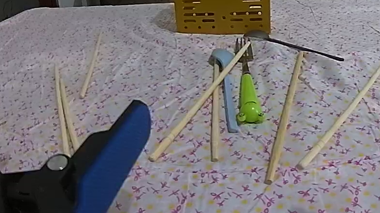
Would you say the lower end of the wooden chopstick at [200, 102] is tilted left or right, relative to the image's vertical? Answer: Left.
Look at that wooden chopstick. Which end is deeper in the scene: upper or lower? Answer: The upper end.
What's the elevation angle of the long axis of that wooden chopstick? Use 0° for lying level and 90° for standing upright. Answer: 4°.
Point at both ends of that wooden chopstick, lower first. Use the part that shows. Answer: [151, 160] and [250, 42]
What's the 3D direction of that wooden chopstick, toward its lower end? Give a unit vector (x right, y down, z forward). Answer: [-0.50, 0.58, -0.64]
